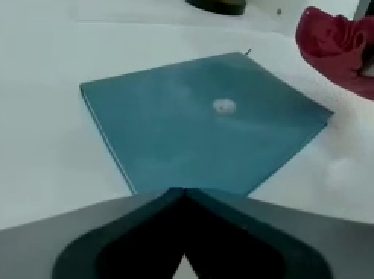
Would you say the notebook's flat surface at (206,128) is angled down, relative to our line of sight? no
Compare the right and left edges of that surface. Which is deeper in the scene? the right edge
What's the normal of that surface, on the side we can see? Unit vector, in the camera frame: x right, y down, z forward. [0.21, -0.64, -0.74]
